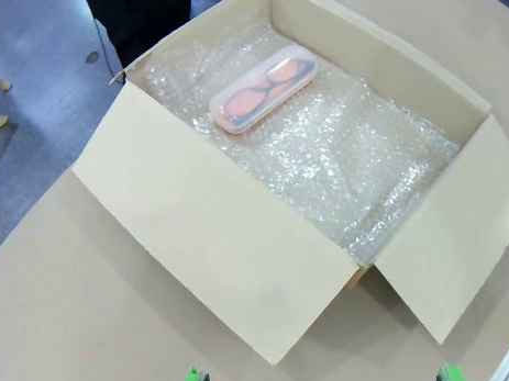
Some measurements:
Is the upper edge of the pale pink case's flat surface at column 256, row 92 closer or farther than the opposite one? farther
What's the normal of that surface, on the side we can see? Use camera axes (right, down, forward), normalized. (-0.05, -0.45, -0.89)
